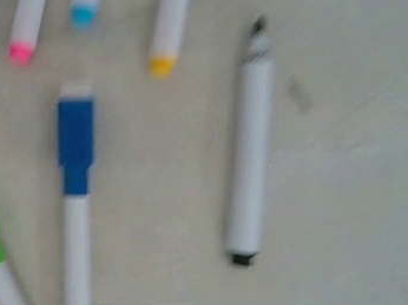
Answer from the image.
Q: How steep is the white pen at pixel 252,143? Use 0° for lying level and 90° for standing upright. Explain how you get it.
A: Ends: lower 240,265; upper 263,17
Axis, upper to lower (right, down, forward): (-0.08, 0.99, -0.07)
Up: (0.28, -0.01, -0.96)
Result: 2°.
